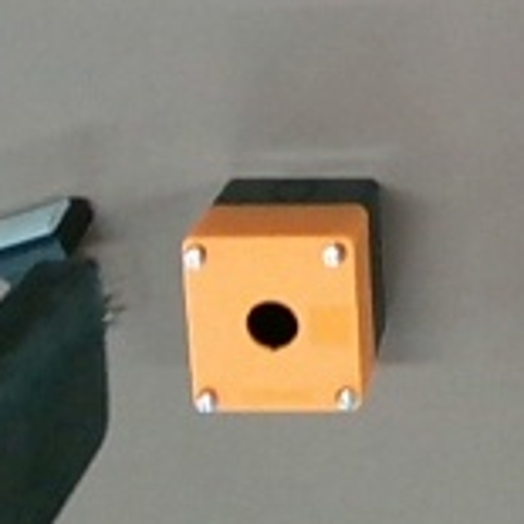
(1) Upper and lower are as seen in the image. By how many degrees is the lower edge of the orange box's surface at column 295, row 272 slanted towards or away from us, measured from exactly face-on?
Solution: 26 deg away
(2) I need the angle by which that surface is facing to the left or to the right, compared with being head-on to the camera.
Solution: 13 deg left
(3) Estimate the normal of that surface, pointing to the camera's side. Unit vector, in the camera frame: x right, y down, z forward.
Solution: [-0.23, 0.43, -0.87]
